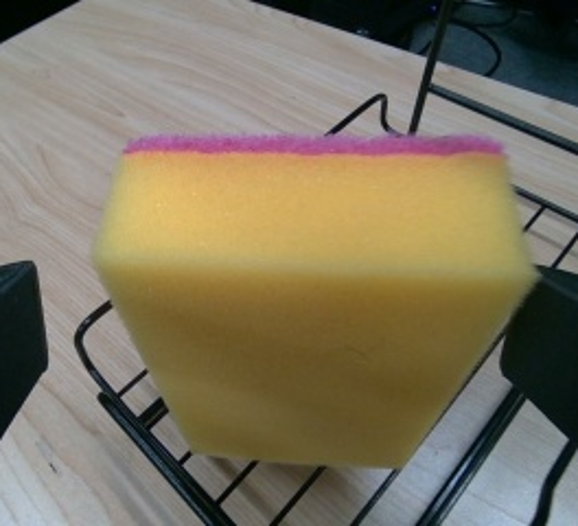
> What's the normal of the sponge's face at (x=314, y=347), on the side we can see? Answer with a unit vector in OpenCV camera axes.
[-0.04, 0.79, -0.61]
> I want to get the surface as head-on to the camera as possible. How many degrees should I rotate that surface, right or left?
Turn it right by 3°.
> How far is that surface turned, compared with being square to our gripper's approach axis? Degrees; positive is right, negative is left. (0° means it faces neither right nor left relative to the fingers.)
-8
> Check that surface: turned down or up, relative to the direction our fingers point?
Down.
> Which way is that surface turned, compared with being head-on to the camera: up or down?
Down.
